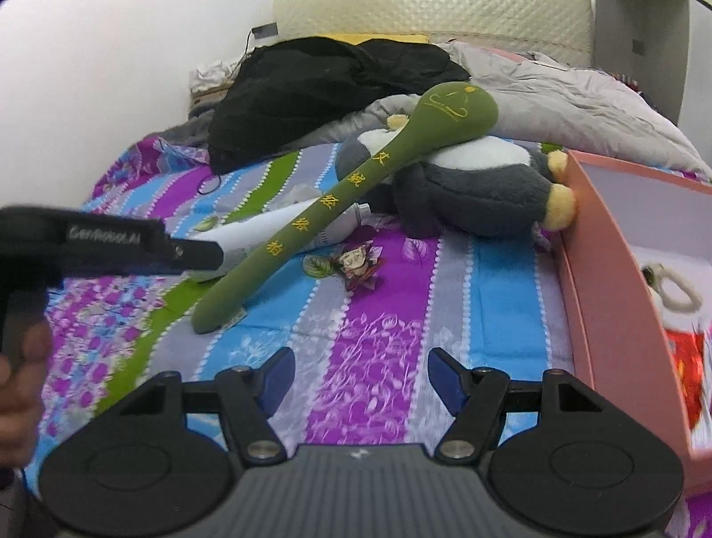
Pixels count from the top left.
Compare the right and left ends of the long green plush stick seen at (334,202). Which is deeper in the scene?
right

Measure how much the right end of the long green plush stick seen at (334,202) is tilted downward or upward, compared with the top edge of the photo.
up by 39°

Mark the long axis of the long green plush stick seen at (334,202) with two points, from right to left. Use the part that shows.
(485,89) and (193,329)

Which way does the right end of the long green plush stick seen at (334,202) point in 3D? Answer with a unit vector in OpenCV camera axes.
[0.75, -0.66, 0.10]

